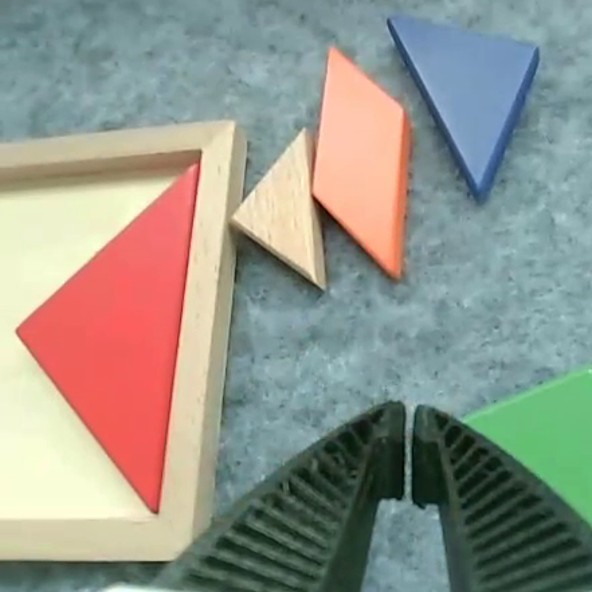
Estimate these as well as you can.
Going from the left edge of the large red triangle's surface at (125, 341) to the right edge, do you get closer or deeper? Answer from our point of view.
Closer
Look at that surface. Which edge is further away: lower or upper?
The upper edge
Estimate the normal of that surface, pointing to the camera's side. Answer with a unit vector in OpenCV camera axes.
[-0.34, -0.32, -0.88]
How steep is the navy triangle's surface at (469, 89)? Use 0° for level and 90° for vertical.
1°
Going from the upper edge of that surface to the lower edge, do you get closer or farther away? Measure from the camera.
Closer
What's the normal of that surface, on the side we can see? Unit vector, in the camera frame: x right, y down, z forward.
[-0.36, -0.30, -0.88]
